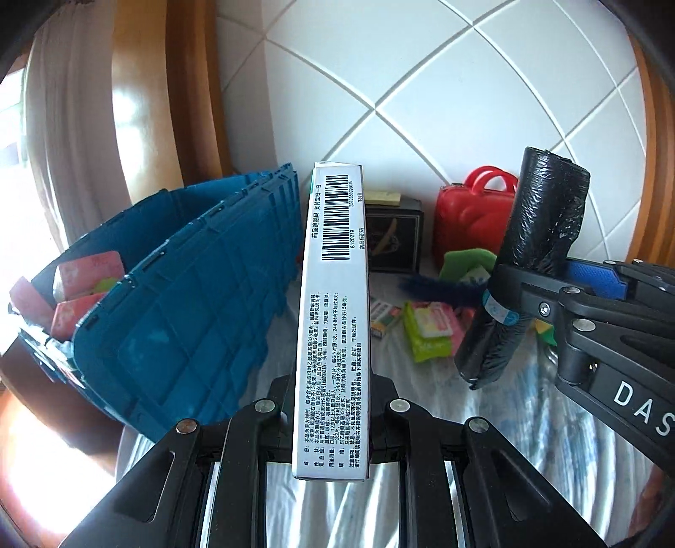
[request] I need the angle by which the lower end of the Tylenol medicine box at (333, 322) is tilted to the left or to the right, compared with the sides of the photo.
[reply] left by 1°
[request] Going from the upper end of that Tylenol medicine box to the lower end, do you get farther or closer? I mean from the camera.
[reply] closer
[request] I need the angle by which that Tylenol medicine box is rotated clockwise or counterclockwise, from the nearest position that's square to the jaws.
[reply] CW by 1°
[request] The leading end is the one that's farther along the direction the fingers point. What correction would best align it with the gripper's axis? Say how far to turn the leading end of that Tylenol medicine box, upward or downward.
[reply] turn it down by 51°
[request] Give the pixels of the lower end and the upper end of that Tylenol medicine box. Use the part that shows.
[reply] (331, 480) and (335, 163)
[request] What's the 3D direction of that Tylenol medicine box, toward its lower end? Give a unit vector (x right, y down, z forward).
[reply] (-0.01, 0.89, -0.45)
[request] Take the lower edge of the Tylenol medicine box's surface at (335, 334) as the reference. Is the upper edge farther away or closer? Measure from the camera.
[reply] farther away
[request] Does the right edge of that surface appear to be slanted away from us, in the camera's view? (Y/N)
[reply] N
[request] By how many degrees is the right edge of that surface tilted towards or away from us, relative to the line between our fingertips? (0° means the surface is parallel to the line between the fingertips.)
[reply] towards by 10°
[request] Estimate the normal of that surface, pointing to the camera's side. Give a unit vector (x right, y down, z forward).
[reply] (-0.14, -0.45, -0.88)
